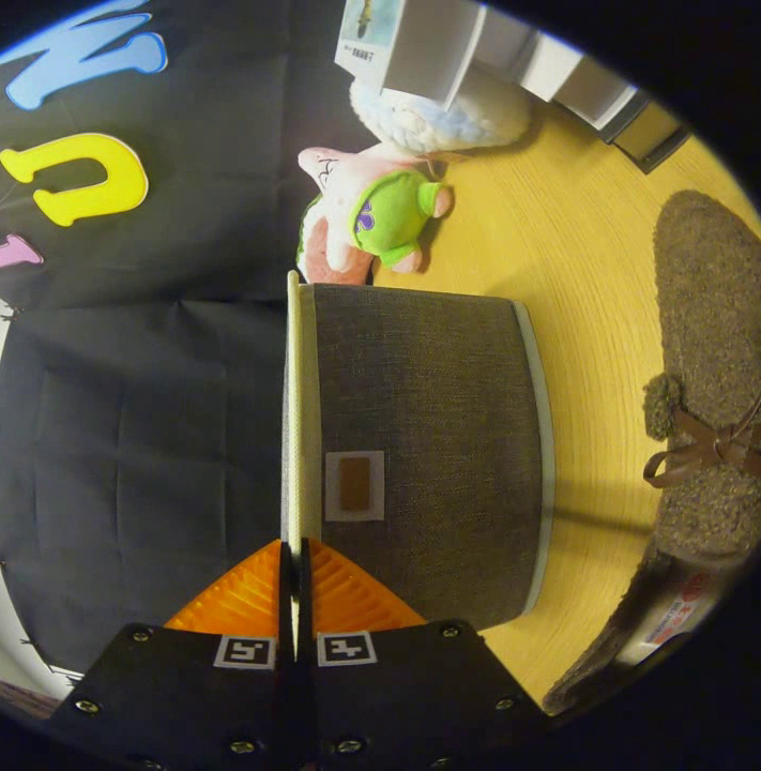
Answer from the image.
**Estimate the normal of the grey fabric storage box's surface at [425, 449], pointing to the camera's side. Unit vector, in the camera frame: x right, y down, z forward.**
[0.35, -0.25, -0.90]

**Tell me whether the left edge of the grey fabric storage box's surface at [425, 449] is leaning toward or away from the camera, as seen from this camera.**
toward

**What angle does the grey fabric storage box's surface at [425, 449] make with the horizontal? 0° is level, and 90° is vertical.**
87°

